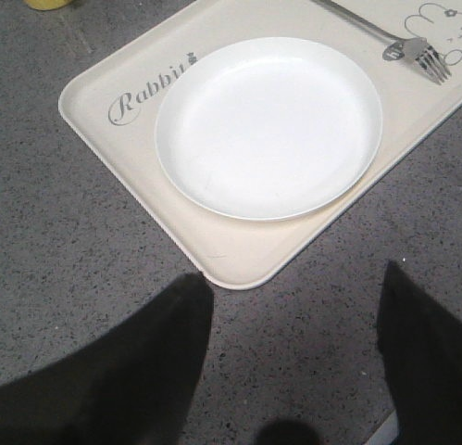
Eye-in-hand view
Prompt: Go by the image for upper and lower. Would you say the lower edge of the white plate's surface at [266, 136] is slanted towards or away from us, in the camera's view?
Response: towards

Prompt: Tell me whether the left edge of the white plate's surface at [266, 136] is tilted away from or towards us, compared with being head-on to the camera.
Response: away

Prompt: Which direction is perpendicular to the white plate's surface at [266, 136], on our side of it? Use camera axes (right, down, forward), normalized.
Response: (-0.20, -0.43, -0.88)

